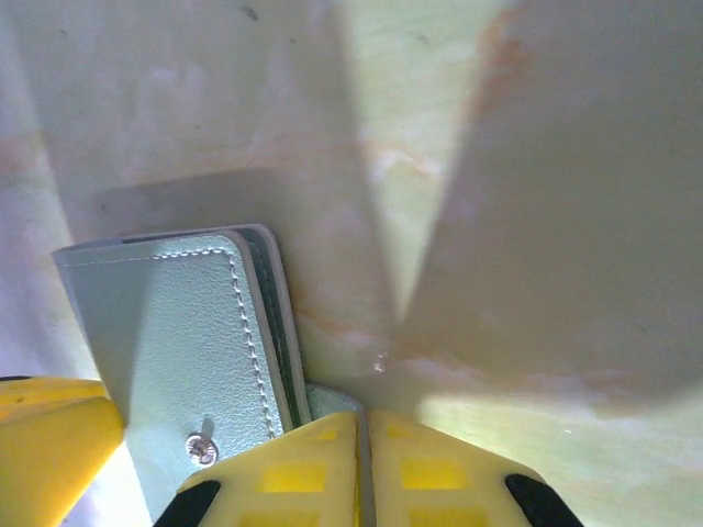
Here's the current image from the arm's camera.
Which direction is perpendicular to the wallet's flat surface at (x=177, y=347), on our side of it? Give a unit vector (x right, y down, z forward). (-0.44, 0.30, -0.85)
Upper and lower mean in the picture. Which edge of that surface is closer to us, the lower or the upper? The upper edge.
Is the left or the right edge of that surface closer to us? The right edge.
